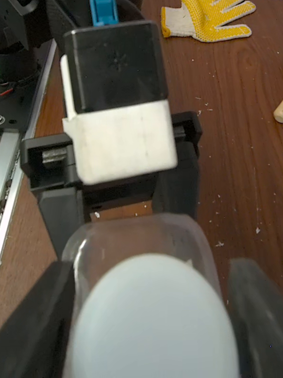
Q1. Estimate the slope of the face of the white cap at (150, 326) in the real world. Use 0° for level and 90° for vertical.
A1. 6°.

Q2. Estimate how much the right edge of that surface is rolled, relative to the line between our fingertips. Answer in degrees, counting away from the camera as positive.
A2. 3

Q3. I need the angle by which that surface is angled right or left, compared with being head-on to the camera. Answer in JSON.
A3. {"direction": "right", "degrees": 5}

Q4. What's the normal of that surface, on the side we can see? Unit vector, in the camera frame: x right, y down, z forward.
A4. (0.07, -0.33, -0.94)

